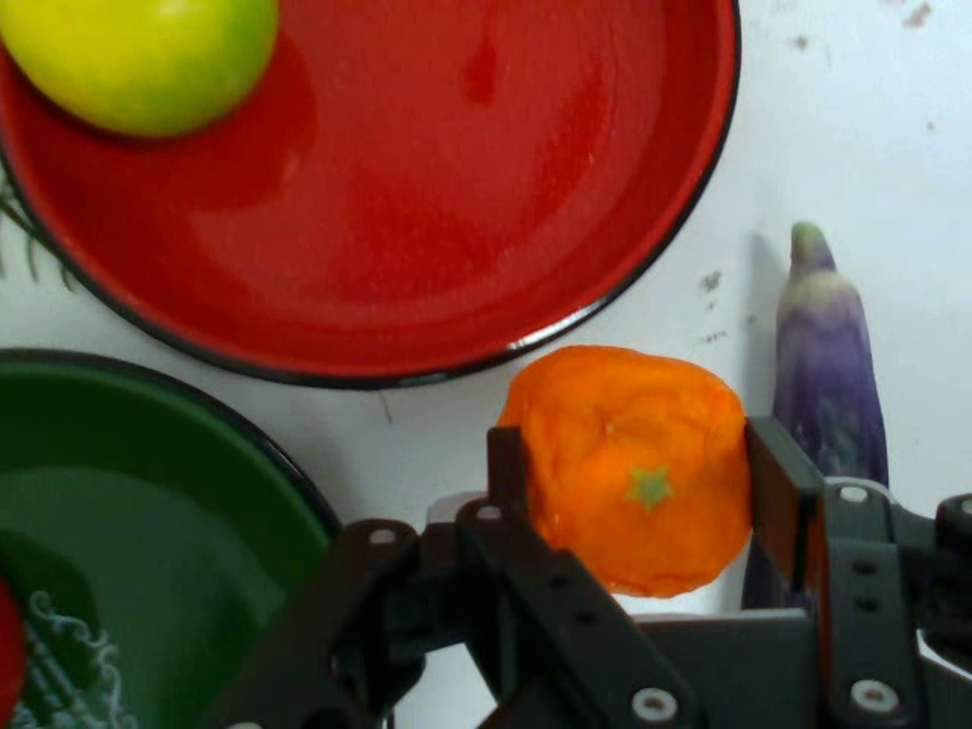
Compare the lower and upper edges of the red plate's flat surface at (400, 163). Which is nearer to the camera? the lower edge
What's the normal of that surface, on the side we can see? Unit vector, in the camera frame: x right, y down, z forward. [0.02, -0.21, -0.98]
